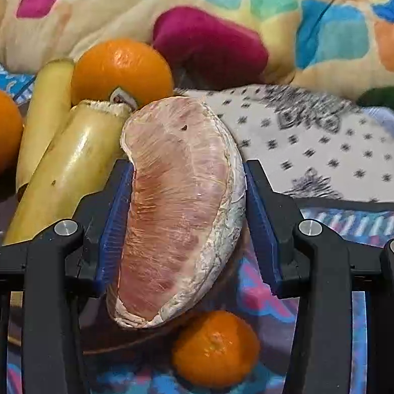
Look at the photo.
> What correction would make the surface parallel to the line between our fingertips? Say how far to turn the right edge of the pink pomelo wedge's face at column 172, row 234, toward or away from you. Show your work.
Normal (right, down, forward): x=-0.35, y=-0.34, z=-0.87
Line between the fingertips: x=1.00, y=0.00, z=0.04
Result: turn it away from me by 23°
